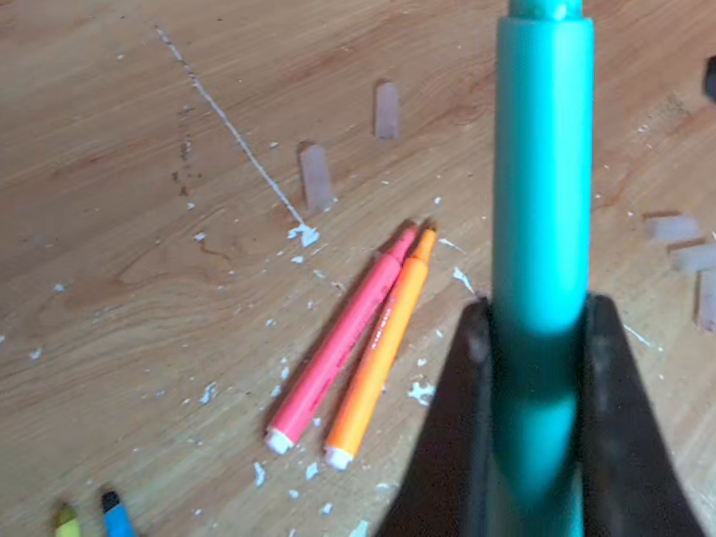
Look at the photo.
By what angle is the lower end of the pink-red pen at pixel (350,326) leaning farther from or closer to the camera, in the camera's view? 13 degrees closer to the camera.
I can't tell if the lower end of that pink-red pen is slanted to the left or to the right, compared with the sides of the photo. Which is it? To the left.
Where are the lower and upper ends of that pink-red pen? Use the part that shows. (272,449) and (414,225)
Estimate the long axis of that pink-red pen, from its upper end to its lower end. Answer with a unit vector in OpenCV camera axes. x=-0.56, y=0.78, z=-0.28
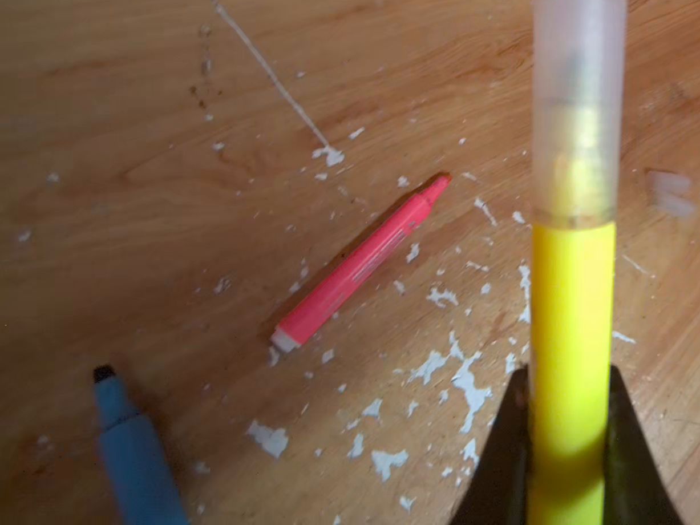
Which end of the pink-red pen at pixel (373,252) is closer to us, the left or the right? The left end.
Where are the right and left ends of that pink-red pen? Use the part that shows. (449,176) and (277,347)
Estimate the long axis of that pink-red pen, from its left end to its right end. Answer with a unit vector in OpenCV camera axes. x=0.70, y=-0.70, z=0.10
